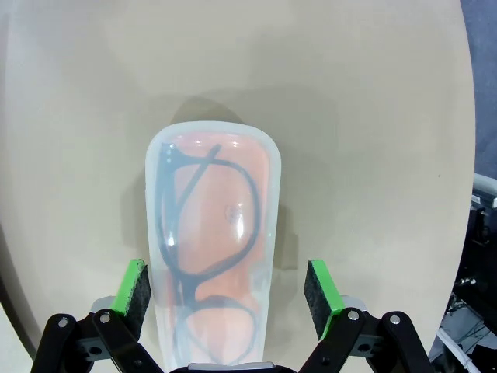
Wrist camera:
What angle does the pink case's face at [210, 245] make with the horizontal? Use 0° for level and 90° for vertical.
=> 5 deg
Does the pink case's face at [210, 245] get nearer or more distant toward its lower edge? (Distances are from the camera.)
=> more distant
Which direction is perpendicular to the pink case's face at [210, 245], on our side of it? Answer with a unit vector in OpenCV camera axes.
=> [0.11, 0.13, -0.99]
